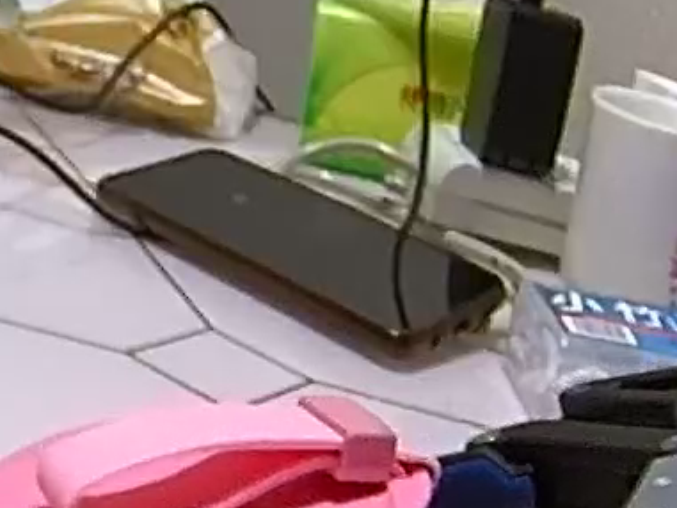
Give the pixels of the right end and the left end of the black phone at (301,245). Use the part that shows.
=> (492,331) and (105,164)
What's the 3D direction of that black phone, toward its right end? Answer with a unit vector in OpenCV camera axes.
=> [0.81, 0.32, -0.49]
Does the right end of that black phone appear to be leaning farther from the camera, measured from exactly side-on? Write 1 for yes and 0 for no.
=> 0
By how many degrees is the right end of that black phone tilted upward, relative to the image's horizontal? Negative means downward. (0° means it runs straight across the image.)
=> -23
